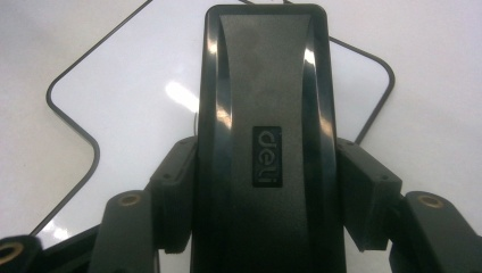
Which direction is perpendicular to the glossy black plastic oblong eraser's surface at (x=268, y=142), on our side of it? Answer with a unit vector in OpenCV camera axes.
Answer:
x=-0.06, y=-0.21, z=-0.98
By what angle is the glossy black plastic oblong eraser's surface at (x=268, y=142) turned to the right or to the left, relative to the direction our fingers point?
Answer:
4° to the left
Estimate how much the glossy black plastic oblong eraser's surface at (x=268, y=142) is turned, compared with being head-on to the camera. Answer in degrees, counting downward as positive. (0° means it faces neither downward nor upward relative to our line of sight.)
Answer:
-11
